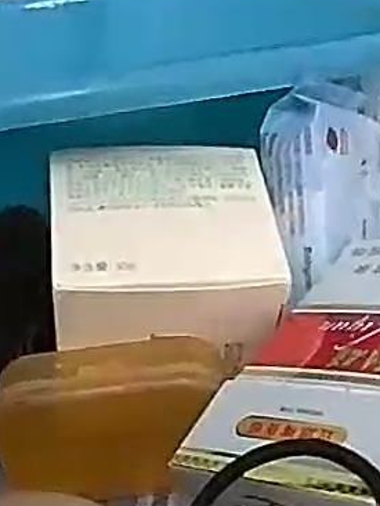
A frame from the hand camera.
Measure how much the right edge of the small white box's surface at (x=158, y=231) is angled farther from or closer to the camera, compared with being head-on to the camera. farther from the camera by 4 degrees
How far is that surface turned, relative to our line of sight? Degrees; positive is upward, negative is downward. 48
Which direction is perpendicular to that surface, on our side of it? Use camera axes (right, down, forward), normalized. [0.07, -0.72, -0.69]
